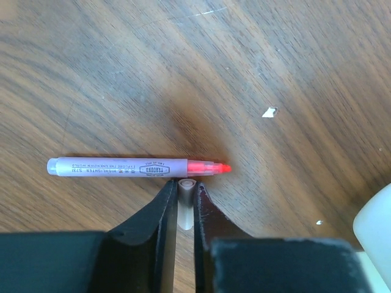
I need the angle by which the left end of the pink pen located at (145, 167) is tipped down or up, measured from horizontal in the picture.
up by 1 degree
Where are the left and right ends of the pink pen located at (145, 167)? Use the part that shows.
(47, 165) and (230, 169)
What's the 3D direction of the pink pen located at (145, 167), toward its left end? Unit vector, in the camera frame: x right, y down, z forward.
(-1.00, -0.02, -0.02)
